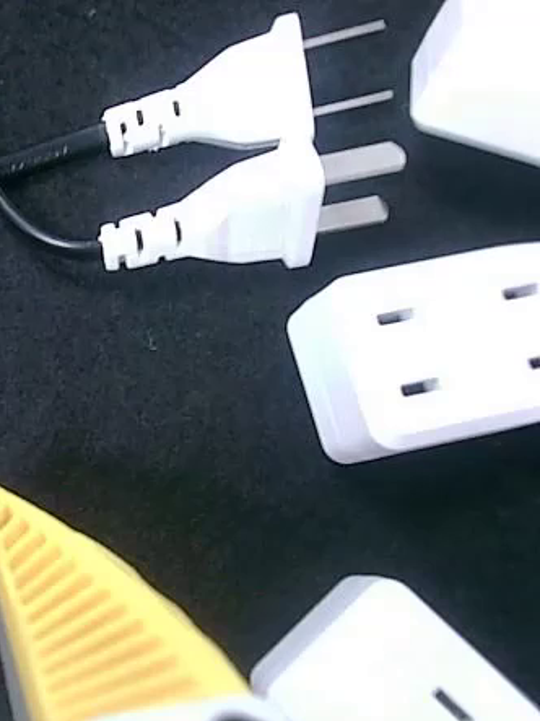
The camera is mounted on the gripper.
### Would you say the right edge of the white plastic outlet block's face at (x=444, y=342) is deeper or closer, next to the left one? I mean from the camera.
deeper

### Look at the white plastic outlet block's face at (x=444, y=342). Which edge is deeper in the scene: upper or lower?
upper

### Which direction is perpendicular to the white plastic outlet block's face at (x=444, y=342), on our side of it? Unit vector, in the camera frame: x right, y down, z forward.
(0.28, -0.21, -0.94)

